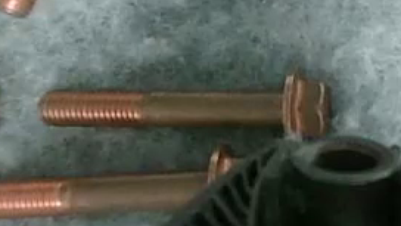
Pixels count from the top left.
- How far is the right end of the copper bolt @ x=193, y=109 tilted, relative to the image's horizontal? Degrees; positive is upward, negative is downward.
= 1
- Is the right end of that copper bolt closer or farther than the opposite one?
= Closer.
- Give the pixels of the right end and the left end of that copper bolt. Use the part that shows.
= x=329, y=106 and x=40, y=113
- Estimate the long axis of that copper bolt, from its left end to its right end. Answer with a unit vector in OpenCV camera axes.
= x=0.94, y=-0.01, z=-0.33
